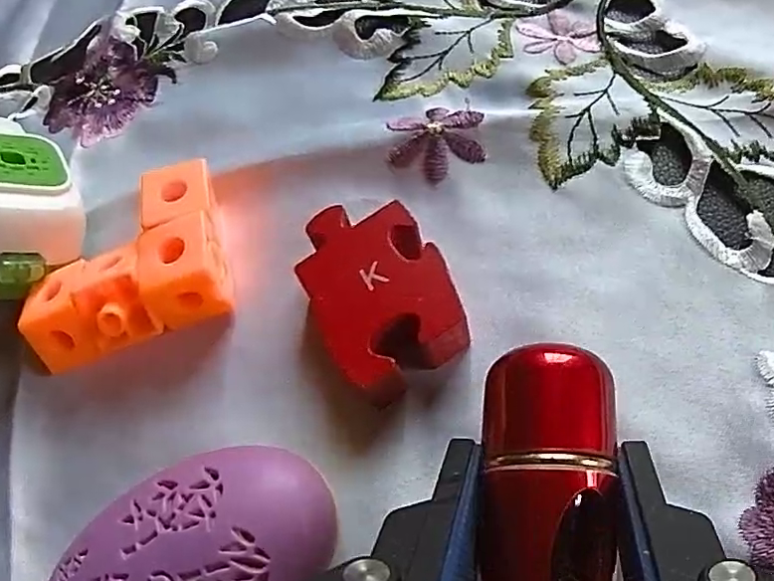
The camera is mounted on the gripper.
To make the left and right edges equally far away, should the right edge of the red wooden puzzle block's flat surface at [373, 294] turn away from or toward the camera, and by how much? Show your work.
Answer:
Normal (right, down, forward): (-0.20, -0.46, -0.86)
Result: Turn it away from the camera by 15°
